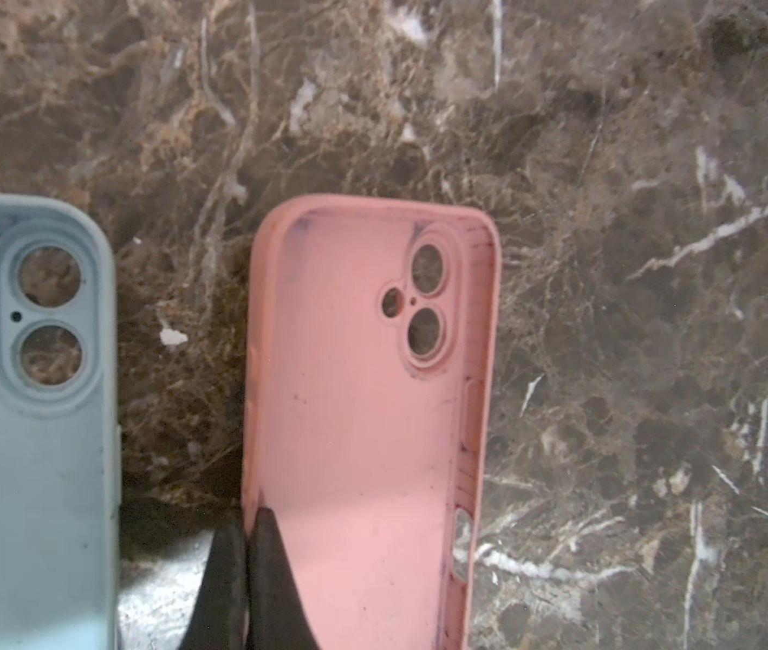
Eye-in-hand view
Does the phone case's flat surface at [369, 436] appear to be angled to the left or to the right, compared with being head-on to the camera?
right

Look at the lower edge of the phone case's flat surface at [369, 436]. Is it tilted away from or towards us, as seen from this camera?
away

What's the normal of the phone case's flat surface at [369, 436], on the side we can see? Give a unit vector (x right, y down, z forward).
[0.64, 0.08, -0.76]

